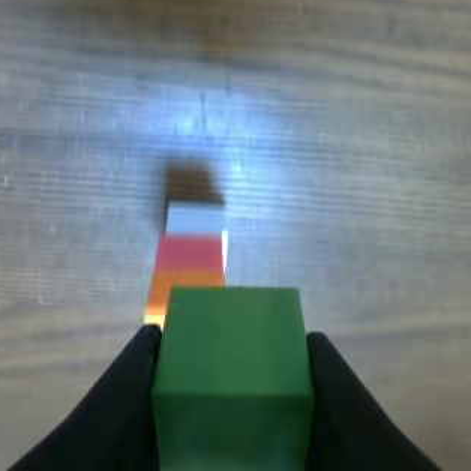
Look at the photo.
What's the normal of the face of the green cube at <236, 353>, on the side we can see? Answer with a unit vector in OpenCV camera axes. (0.03, -0.80, -0.60)
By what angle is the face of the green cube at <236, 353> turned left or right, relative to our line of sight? right by 2°
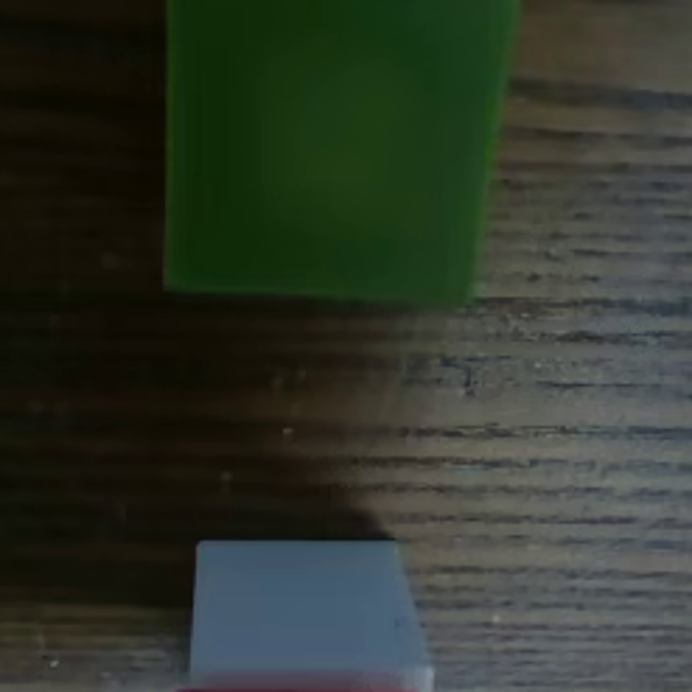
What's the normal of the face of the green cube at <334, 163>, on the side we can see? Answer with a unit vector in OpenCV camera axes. (0.00, 0.41, -0.91)
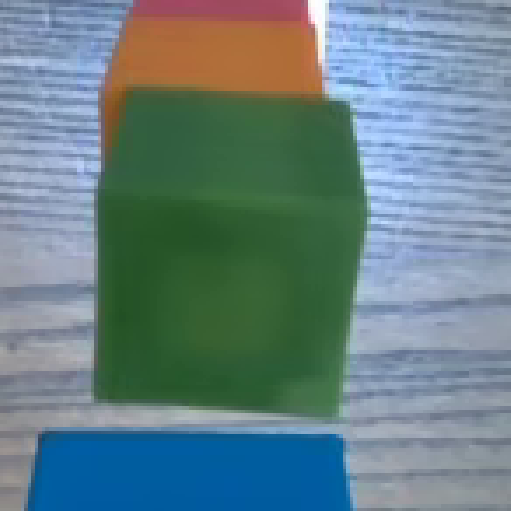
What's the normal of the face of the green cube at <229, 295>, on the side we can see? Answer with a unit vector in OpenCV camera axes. (-0.02, 0.41, -0.91)
